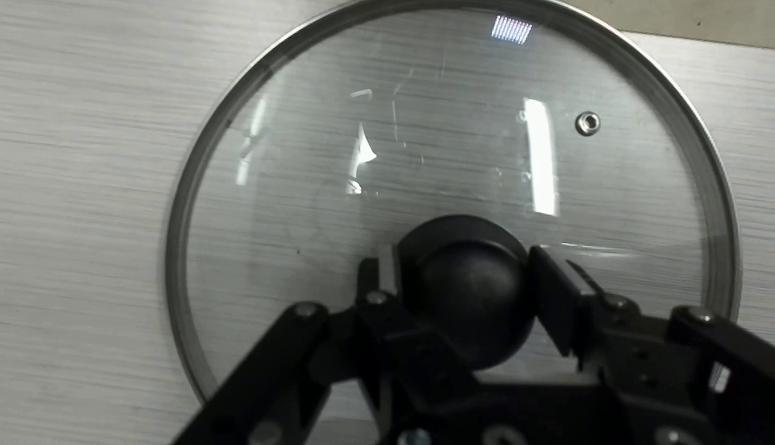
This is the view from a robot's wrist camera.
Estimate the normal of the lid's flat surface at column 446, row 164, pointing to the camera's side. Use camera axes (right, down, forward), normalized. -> (0.01, 0.09, -1.00)
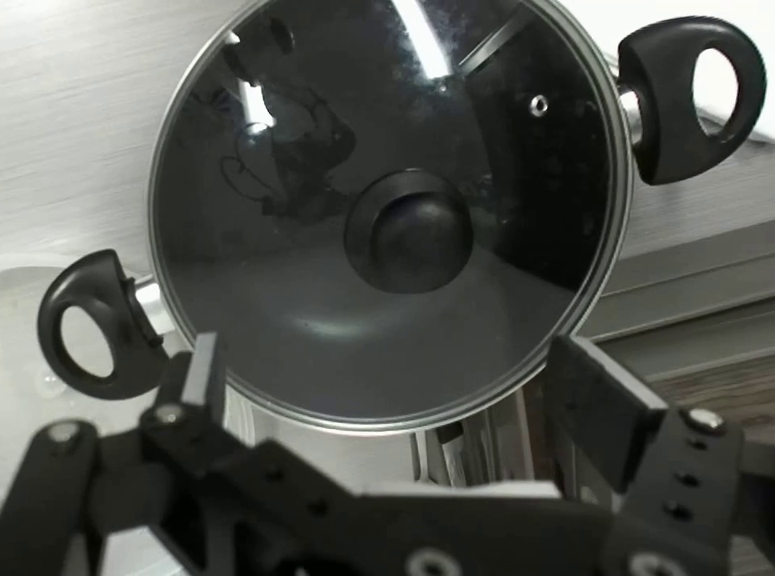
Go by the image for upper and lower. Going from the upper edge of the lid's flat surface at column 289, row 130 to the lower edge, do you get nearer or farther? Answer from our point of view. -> Farther
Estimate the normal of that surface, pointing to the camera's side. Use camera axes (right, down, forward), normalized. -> (0.25, 0.39, -0.89)
